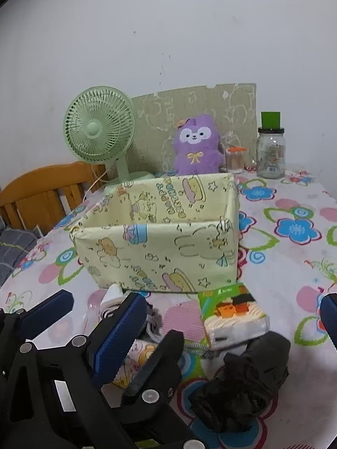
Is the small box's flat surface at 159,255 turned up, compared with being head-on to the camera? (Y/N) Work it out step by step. Normal (right, down, forward): (-0.24, 0.52, -0.82)
Result: N
